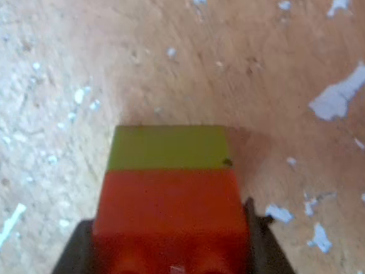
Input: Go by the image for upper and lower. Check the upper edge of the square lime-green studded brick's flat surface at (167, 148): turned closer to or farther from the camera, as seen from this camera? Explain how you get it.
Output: Normal (right, down, forward): (0.02, -0.86, -0.50)
Result: Farther
